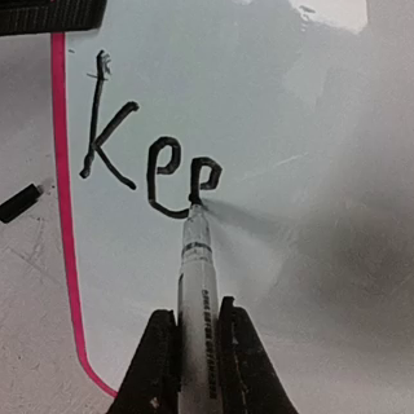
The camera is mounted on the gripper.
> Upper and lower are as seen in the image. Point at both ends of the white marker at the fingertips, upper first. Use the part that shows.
196,205 and 200,413
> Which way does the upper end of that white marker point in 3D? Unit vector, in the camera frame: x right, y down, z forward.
[-0.03, -0.48, 0.88]
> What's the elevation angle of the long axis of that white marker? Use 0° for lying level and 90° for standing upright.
30 deg
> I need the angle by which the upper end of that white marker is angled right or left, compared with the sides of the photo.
left by 1 deg
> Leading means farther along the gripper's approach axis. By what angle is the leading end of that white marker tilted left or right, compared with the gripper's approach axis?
0 deg
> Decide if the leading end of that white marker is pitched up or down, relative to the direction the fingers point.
down
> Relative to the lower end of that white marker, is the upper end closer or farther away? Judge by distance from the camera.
farther away
